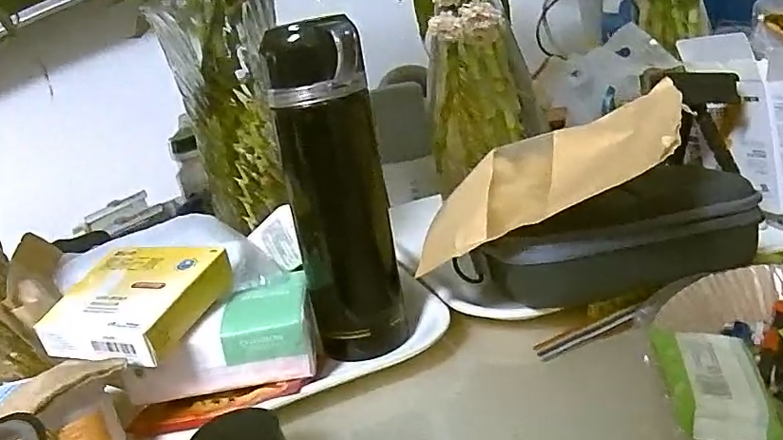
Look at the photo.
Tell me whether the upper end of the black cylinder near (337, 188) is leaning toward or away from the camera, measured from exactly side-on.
Toward
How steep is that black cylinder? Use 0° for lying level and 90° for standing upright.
88°
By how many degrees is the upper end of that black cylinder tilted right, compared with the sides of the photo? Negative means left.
-11
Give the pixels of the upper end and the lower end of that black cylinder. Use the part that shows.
(307, 20) and (371, 358)
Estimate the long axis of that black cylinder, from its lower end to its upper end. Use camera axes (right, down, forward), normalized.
(-0.15, -0.93, -0.33)
